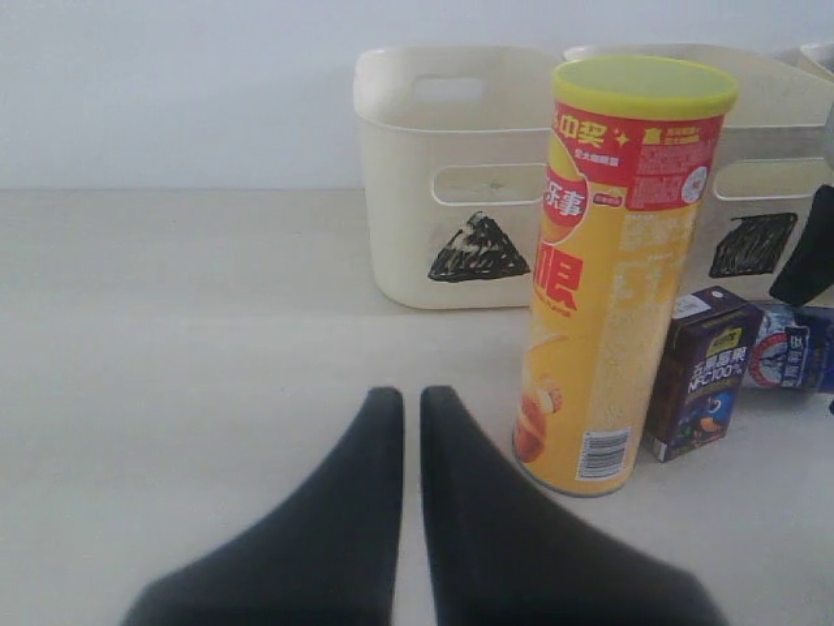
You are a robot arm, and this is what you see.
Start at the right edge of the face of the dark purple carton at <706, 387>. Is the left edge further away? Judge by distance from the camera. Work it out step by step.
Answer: Normal (right, down, forward): x=0.35, y=0.55, z=-0.76
Result: no
